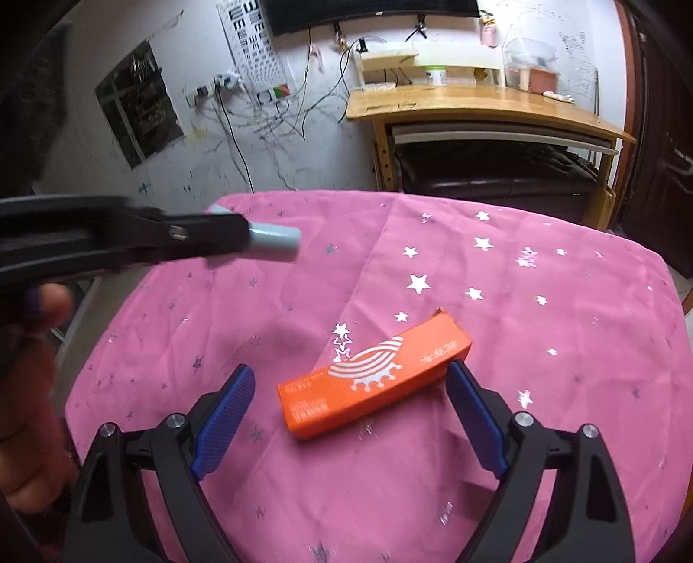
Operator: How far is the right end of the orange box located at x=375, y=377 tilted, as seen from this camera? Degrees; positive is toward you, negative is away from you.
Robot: -3
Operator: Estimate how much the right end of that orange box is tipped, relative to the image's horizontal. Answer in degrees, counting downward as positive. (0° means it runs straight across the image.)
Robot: -26
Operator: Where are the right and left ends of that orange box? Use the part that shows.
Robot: x=464, y=328 and x=283, y=418
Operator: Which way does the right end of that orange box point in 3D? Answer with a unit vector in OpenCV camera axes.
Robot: x=0.90, y=-0.42, z=0.11
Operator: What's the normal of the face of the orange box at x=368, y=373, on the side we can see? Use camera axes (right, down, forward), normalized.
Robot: x=-0.17, y=-0.59, z=-0.79
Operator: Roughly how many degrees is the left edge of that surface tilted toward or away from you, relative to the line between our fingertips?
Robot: 10 degrees away from me.
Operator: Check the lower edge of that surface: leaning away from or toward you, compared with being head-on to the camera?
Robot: Toward me.
